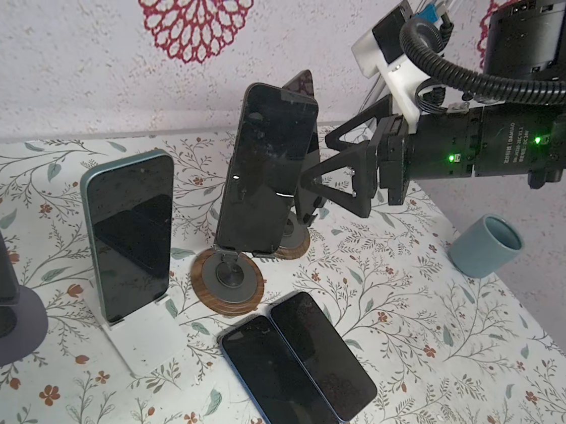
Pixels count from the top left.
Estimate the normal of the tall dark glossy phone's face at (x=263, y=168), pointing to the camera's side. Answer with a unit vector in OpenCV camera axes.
(0.35, 0.38, -0.85)
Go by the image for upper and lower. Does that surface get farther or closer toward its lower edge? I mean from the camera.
farther
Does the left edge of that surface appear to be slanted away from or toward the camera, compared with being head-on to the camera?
toward the camera
